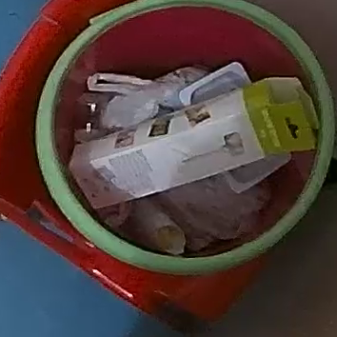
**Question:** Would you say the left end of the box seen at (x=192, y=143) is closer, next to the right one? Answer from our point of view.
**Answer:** no

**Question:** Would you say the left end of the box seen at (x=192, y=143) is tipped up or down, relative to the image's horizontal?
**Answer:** down

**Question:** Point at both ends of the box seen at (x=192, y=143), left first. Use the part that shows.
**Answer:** (x=72, y=181) and (x=311, y=101)

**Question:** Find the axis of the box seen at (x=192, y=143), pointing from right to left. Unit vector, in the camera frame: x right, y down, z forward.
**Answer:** x=-0.92, y=0.30, z=0.26

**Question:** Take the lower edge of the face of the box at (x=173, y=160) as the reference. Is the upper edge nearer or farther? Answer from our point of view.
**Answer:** nearer

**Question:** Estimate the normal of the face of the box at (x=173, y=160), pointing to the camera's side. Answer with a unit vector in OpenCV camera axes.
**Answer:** x=-0.08, y=0.52, z=-0.85

